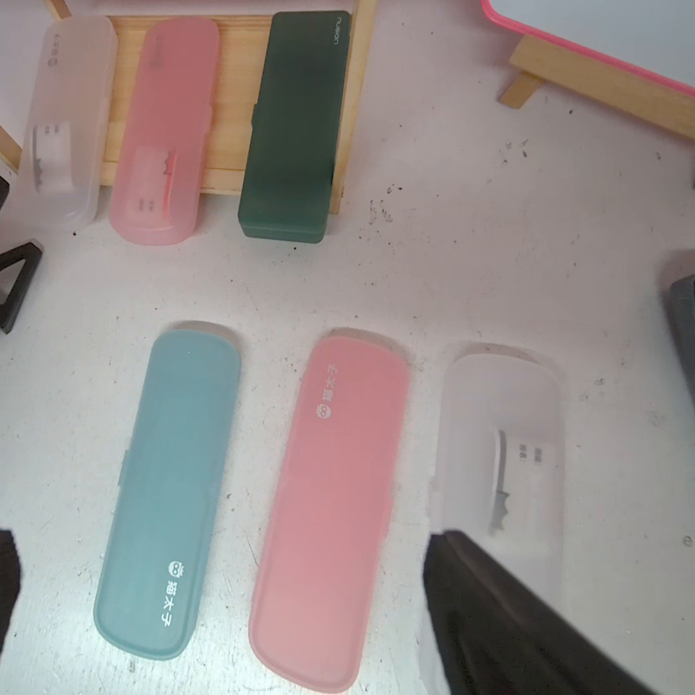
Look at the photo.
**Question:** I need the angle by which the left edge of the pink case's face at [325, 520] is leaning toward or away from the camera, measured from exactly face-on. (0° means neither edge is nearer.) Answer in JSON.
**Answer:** {"direction": "toward", "degrees": 2}

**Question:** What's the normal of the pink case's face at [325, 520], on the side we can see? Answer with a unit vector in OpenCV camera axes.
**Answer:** x=0.08, y=-0.21, z=-0.97

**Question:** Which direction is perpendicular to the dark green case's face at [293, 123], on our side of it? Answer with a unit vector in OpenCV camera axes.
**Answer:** x=0.04, y=-0.21, z=-0.98

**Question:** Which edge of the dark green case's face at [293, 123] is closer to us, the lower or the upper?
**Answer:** lower

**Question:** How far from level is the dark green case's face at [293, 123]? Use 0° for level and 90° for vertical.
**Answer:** 4°

